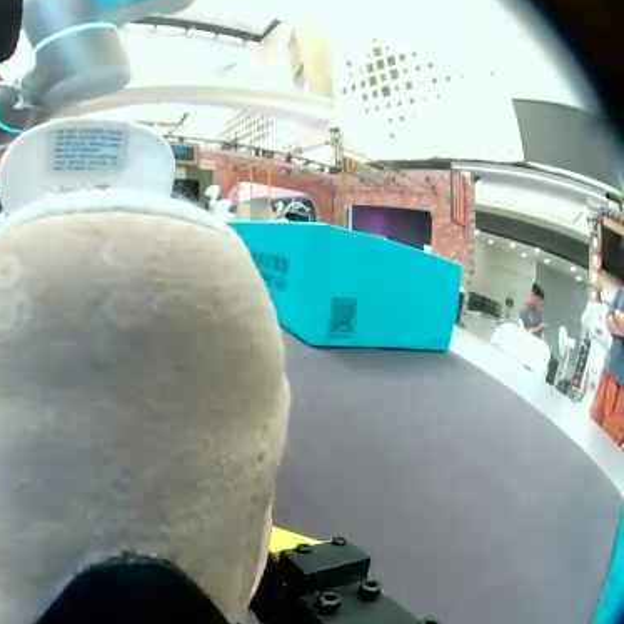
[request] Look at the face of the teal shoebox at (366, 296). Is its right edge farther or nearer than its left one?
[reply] Farther.
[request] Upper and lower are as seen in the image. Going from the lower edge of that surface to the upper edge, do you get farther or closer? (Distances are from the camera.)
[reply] Closer.
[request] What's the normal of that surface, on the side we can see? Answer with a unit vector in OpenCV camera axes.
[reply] (0.53, 0.24, -0.81)
